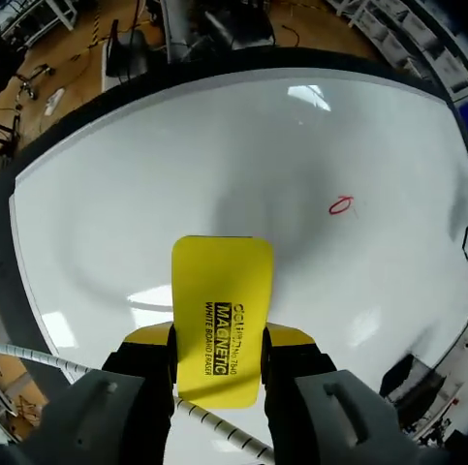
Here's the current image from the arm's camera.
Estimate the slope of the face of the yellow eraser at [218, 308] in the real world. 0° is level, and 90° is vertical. 6°
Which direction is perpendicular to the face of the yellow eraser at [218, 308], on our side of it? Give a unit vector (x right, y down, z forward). [0.09, -0.07, -0.99]
